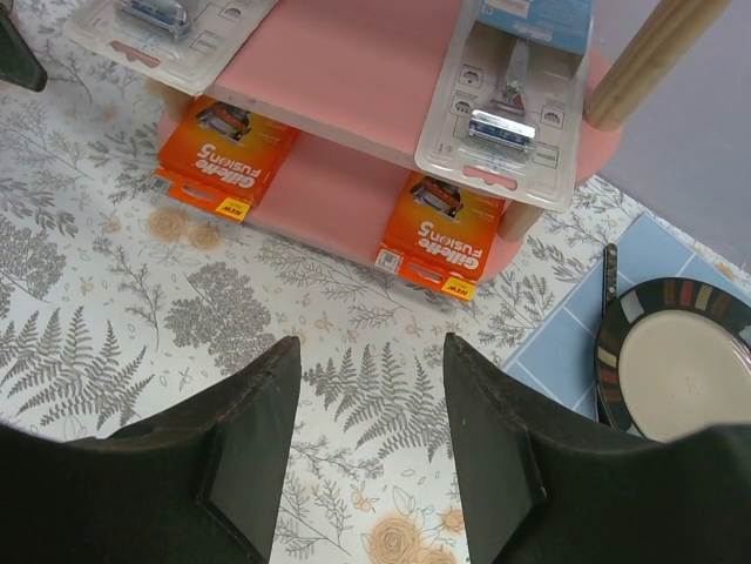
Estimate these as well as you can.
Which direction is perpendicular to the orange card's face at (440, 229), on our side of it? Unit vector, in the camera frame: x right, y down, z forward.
(0.10, -0.39, -0.92)
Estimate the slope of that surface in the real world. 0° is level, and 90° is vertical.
2 degrees
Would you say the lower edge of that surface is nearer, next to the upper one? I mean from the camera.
yes
